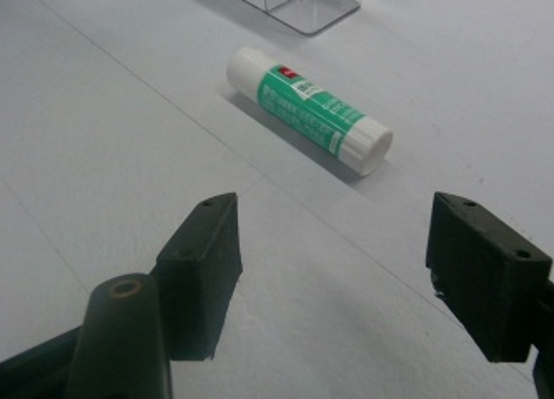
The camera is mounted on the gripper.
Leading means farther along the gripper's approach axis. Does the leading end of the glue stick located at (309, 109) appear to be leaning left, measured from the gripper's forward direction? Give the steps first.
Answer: Ends: left (230, 59); right (384, 157)
Axis, right to left (right, down, forward): [-0.71, -0.57, 0.41]
Fingers: [0.06, -0.31, 0.95]
Result: yes
